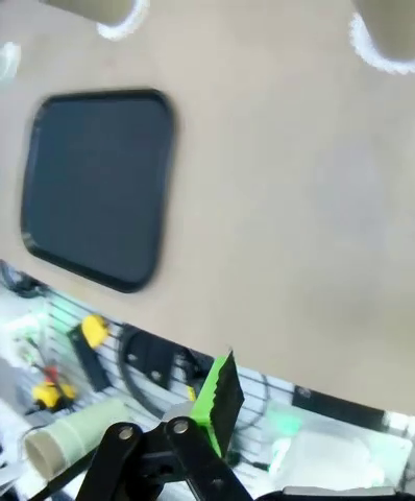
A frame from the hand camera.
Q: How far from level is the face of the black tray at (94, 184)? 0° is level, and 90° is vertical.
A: 1 degree
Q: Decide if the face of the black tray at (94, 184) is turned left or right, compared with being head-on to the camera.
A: left
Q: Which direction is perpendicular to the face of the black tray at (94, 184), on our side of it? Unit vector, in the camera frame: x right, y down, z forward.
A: [-0.52, 0.11, -0.85]
